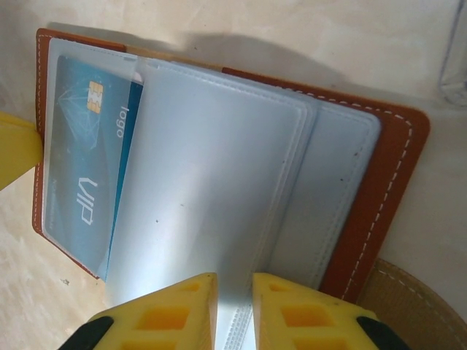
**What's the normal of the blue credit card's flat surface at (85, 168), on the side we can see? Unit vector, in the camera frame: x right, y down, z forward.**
(-0.51, 0.13, -0.85)

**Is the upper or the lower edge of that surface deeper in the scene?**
the lower edge

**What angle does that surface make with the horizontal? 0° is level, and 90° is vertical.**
3 deg

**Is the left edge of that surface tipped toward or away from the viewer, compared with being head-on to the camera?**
away from the viewer

